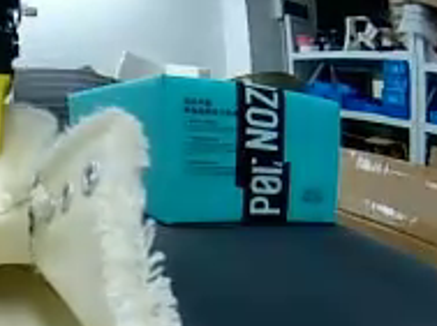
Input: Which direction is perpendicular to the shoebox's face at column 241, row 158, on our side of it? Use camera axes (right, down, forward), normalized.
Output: (0.50, 0.10, -0.86)
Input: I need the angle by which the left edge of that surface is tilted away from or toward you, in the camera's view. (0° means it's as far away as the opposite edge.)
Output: 33 degrees toward
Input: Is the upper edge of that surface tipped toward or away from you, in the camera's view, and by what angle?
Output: 7 degrees toward
